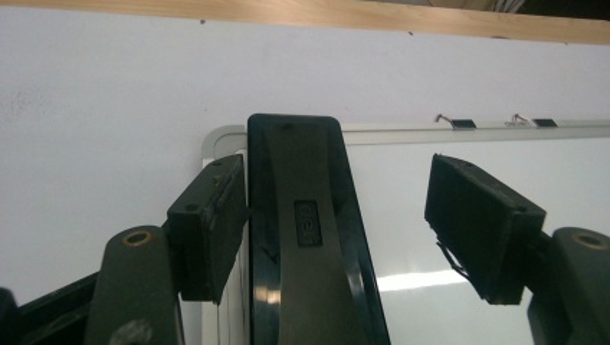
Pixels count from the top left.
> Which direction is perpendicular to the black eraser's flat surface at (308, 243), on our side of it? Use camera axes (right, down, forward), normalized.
x=0.15, y=-0.58, z=-0.80
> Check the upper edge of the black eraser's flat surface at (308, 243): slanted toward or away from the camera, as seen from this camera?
Away from the camera.
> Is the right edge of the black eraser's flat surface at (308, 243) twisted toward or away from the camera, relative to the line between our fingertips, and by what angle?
9 degrees away from the camera.
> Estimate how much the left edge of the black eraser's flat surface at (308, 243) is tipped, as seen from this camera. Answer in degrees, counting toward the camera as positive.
10
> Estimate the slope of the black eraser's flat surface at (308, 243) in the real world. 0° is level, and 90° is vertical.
0 degrees.
